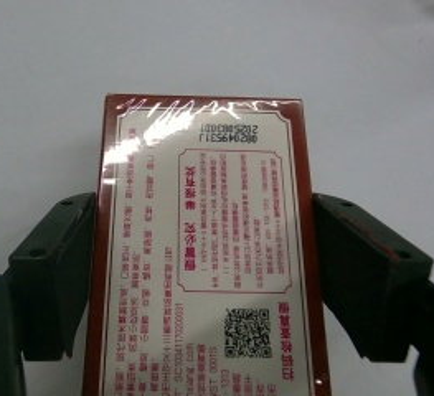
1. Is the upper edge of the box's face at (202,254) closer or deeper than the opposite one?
Deeper.
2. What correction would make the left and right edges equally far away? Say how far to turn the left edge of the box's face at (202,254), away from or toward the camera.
Turn it away from the camera by 6°.
